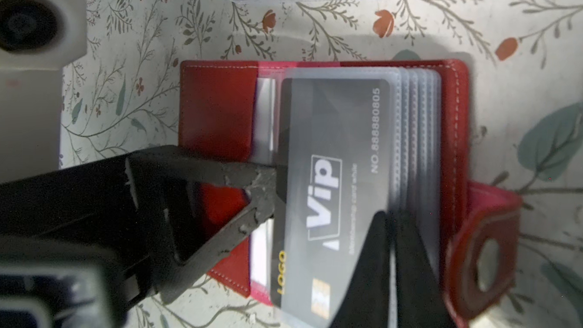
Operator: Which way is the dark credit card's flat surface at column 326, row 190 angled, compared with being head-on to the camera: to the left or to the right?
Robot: Left.
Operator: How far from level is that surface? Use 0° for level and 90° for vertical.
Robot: 2 degrees.
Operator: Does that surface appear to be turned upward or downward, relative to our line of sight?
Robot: Down.
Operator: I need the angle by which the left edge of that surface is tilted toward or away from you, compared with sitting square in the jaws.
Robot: Away by 28 degrees.
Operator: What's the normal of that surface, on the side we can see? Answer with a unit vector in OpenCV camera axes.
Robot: x=-0.74, y=0.17, z=-0.65
